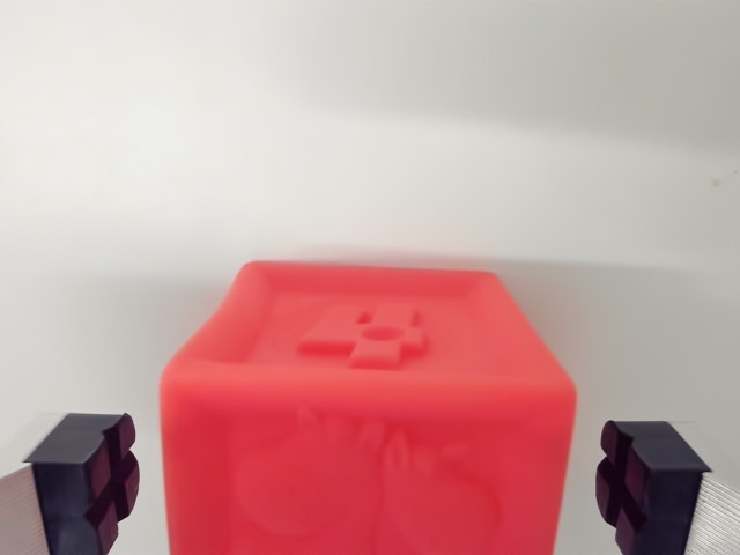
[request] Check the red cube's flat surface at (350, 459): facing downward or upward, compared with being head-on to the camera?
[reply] Down.
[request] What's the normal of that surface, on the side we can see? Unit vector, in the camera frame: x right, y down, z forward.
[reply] (0.02, 0.26, -0.96)
